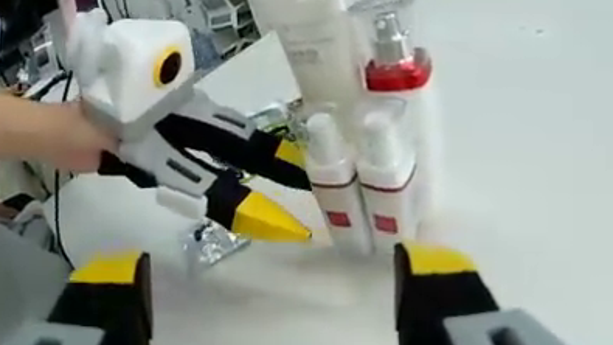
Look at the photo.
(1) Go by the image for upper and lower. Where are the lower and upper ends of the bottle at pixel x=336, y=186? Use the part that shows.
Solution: x=356, y=258 and x=314, y=114
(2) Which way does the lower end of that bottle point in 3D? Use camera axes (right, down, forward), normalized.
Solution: (0.28, 0.79, 0.54)
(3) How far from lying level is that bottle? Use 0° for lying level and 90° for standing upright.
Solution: 85 degrees.
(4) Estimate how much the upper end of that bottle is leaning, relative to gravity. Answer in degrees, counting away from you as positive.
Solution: 5
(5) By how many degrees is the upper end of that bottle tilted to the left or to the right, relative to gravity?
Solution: 1 degree right.
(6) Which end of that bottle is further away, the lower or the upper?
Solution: Lower.
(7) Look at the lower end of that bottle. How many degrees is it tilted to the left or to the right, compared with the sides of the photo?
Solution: 16 degrees right.
